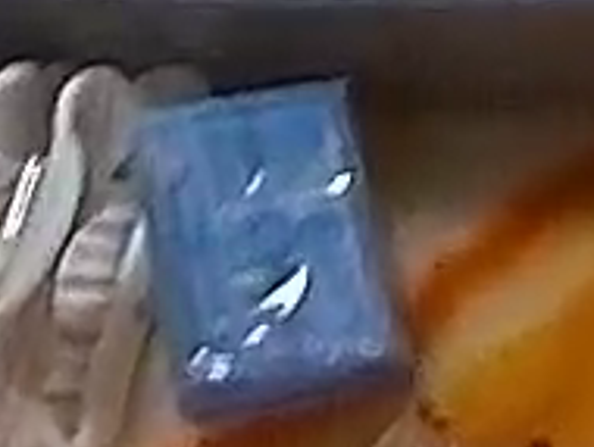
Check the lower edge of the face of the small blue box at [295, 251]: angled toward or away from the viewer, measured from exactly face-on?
toward
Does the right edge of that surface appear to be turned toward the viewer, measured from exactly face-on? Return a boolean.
true
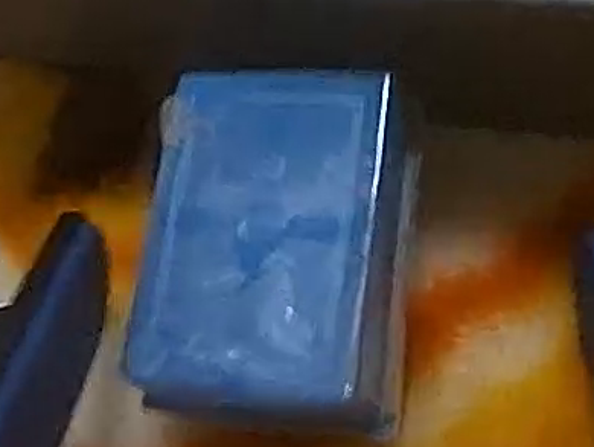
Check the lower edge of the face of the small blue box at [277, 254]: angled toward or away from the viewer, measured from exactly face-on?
toward
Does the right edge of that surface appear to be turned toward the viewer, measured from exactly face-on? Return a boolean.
true
